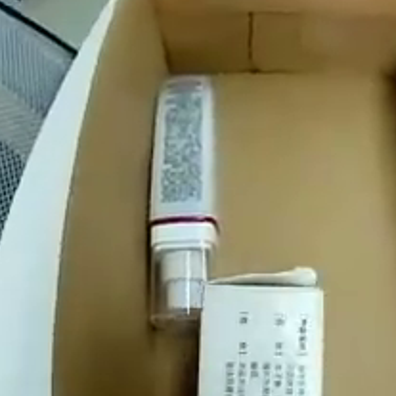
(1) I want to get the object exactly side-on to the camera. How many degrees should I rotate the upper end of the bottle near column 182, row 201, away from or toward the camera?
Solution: Turn it 24 deg toward the camera.
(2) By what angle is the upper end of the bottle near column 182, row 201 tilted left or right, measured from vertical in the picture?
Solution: 2 deg right.
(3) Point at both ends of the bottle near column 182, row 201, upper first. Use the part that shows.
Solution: column 189, row 76 and column 179, row 326
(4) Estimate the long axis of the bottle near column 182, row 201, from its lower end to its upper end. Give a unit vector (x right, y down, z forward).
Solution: x=0.02, y=-0.92, z=0.38
